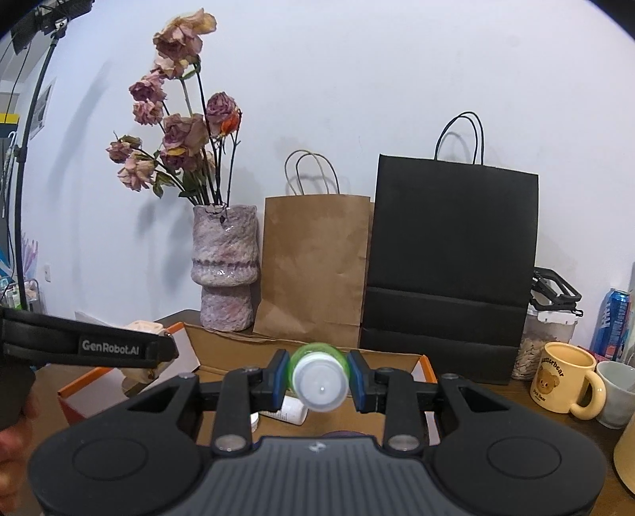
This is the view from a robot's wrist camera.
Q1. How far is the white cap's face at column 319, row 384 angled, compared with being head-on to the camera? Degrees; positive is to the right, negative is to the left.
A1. -3

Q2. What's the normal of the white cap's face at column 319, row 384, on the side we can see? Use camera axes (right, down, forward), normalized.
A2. [-0.05, -0.34, -0.94]

